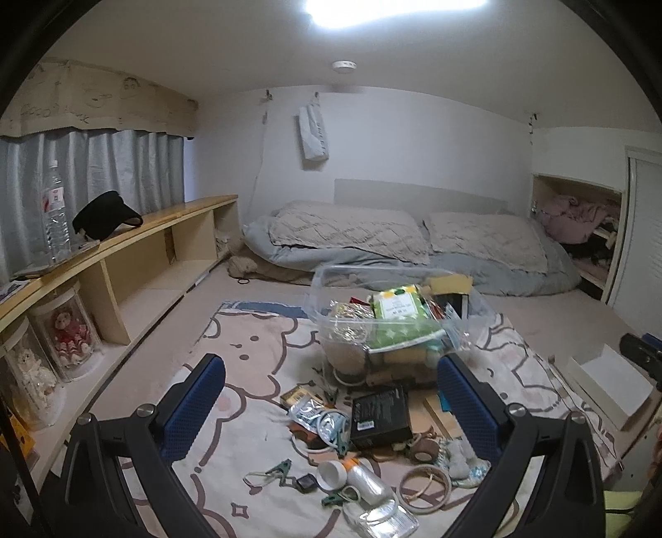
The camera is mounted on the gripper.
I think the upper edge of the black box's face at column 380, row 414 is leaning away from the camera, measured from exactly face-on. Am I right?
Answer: Yep.
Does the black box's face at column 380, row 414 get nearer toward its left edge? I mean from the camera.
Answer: Nope.
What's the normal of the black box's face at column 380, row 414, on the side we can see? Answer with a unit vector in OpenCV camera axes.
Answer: (-0.41, -0.88, -0.23)
